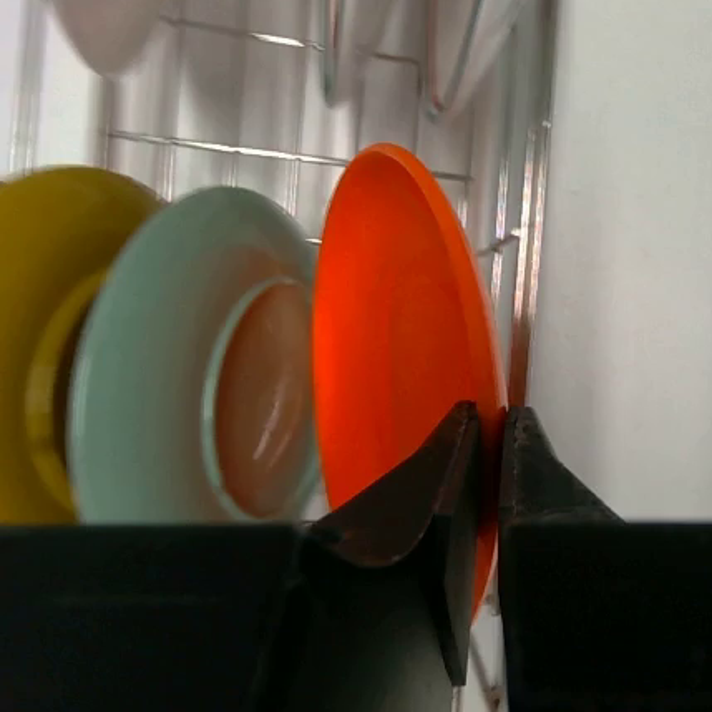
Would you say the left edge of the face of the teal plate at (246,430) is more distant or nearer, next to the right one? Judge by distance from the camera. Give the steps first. Normal (right, down, forward): (0.78, 0.02, -0.63)
Result: nearer
